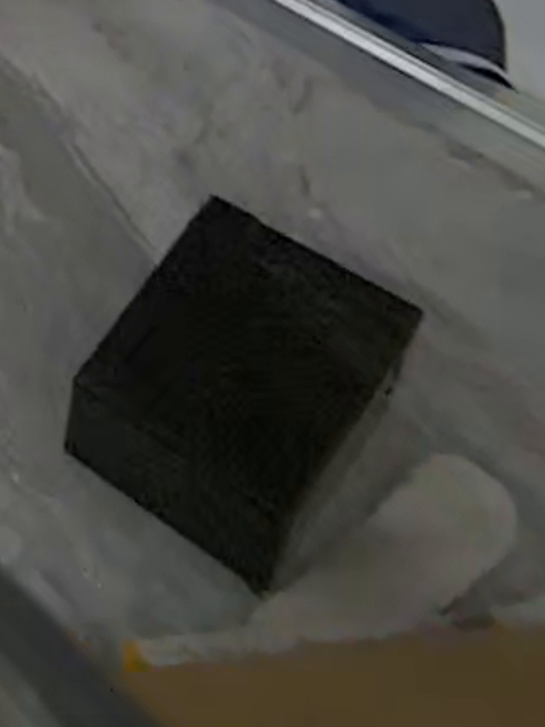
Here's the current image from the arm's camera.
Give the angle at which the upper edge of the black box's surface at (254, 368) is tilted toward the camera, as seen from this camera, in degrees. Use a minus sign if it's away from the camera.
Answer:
-31
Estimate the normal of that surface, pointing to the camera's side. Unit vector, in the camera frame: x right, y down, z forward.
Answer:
(0.22, -0.51, -0.83)
